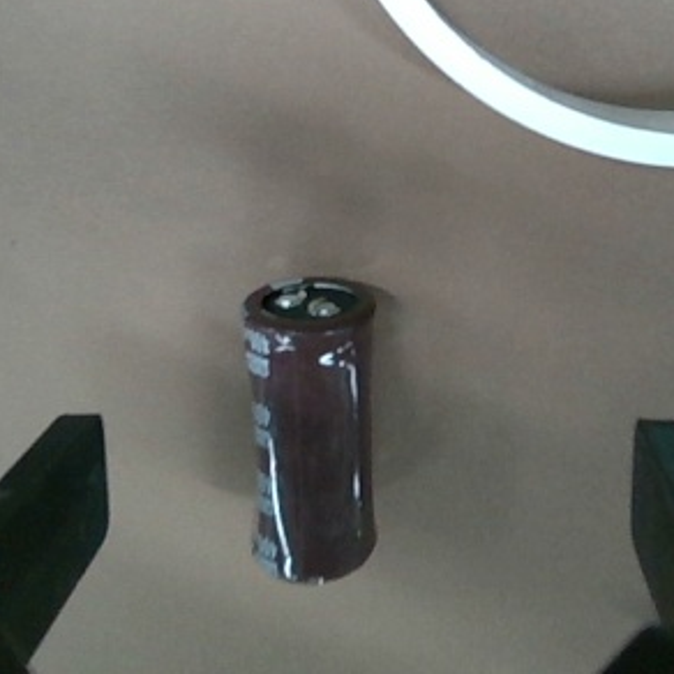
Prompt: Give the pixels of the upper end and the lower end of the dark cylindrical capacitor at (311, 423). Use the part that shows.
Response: (307, 279) and (315, 581)

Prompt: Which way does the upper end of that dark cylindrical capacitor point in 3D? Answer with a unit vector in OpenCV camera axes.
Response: [-0.03, -0.93, -0.37]

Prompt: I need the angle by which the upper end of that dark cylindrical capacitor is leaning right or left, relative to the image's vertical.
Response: Left by 1°

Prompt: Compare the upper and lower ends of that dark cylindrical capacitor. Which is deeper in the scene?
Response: Lower

